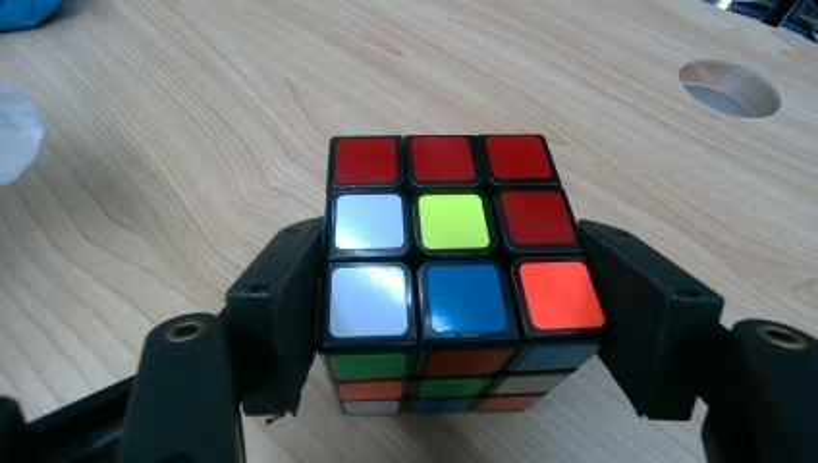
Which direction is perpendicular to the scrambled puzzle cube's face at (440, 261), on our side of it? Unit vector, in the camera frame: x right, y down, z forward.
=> (0.03, -0.56, -0.83)
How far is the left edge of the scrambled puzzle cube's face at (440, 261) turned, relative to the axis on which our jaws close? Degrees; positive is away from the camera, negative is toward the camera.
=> -1
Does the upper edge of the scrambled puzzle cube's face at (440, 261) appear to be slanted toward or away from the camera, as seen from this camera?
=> Away
